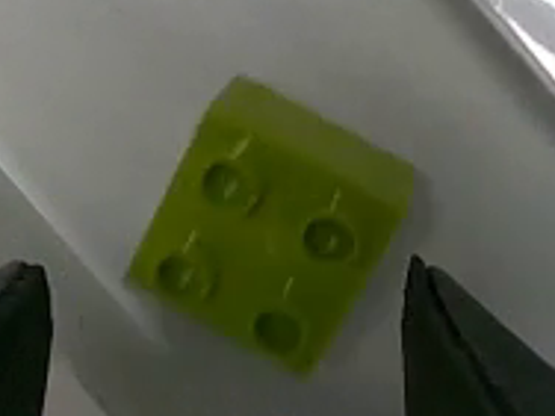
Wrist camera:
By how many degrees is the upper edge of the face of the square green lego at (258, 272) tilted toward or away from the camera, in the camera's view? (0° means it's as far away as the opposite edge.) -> 14° toward
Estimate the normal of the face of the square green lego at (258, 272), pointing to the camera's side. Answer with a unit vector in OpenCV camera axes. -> [-0.13, 0.18, -0.97]
